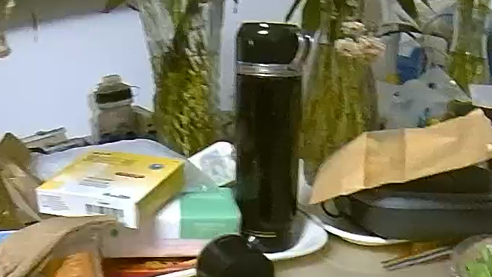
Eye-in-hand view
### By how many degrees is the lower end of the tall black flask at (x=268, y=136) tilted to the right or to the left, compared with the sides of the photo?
to the right by 1 degree

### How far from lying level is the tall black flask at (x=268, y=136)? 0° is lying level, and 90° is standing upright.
88 degrees

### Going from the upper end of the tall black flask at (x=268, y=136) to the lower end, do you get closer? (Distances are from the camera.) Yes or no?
no

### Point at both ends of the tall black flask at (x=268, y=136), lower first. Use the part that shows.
(x=269, y=253) and (x=265, y=22)

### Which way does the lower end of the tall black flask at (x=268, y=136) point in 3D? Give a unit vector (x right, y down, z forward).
(0.02, 0.98, 0.21)

